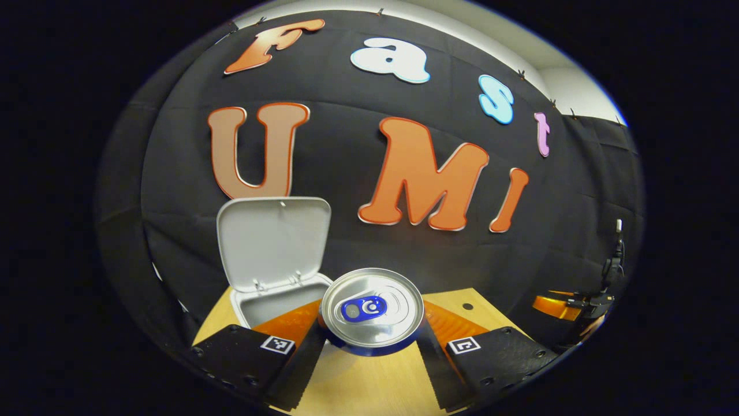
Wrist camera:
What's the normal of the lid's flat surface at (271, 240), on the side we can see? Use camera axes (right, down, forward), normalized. (0.75, 0.36, -0.56)
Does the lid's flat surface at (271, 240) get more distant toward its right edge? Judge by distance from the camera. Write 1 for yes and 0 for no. 1
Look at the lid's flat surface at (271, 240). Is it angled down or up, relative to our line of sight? Down
